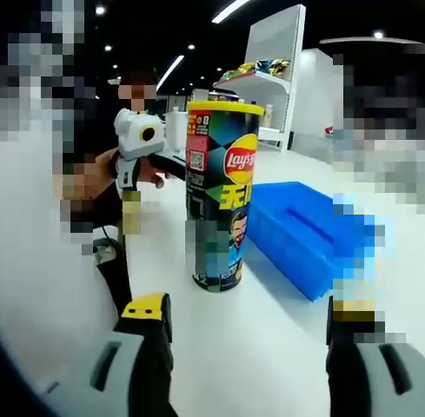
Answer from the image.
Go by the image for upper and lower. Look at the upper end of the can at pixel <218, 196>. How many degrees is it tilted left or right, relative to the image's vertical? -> 0 degrees
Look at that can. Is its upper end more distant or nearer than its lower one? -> Nearer
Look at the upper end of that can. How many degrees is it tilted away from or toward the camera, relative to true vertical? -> 0 degrees
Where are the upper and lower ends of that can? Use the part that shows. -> <221, 101> and <221, 291>
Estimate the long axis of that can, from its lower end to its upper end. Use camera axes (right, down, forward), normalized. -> [-0.02, -0.89, -0.46]
